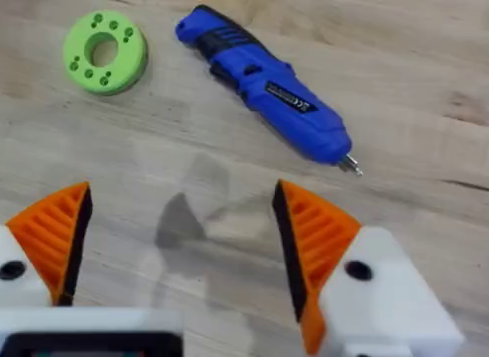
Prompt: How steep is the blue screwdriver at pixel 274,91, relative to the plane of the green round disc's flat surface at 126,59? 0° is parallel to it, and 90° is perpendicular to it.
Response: 3°.

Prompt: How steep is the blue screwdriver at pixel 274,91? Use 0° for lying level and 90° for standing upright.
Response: 3°.

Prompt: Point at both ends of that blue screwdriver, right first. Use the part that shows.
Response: 361,175 and 188,10

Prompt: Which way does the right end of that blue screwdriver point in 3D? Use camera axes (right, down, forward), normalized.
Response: [0.68, 0.73, -0.07]

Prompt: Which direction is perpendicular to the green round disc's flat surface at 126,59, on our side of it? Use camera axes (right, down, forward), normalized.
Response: [0.03, -0.06, -1.00]

